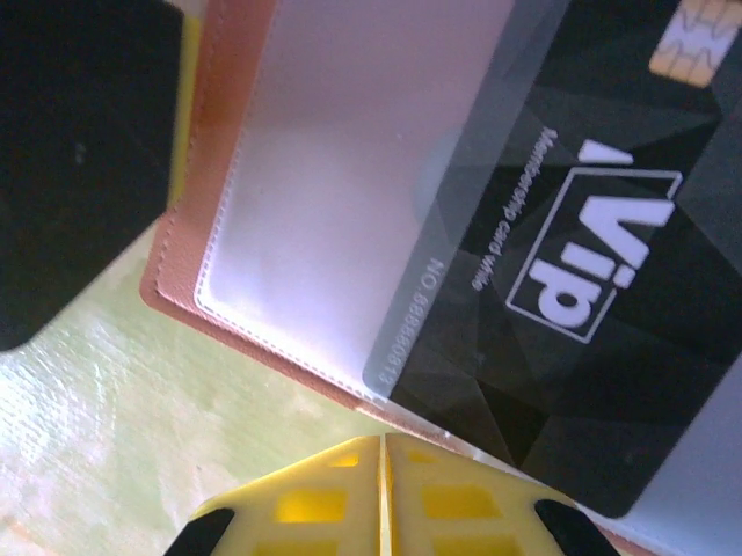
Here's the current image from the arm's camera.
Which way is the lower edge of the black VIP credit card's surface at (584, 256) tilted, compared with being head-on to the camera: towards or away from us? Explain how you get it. Normal (right, down, forward): [-0.31, 0.21, -0.93]
Result: Away from us.
